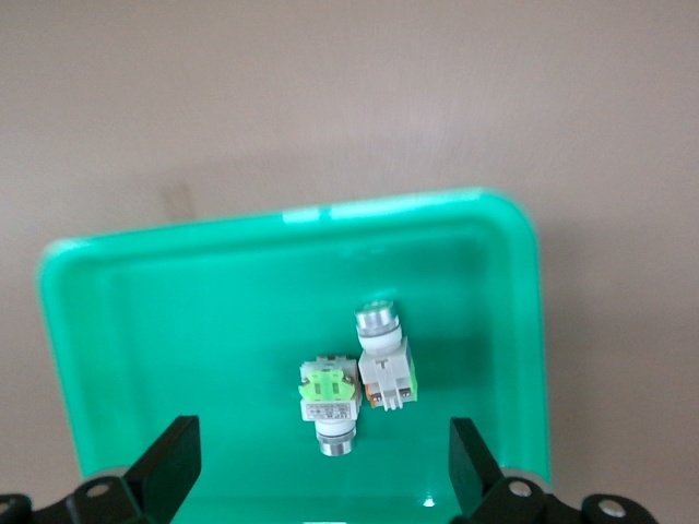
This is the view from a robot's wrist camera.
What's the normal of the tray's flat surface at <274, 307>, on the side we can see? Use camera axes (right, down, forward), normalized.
[-0.15, 0.17, -0.97]
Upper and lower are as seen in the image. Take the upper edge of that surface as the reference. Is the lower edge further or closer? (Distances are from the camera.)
Further
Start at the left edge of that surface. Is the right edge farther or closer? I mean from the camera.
Closer
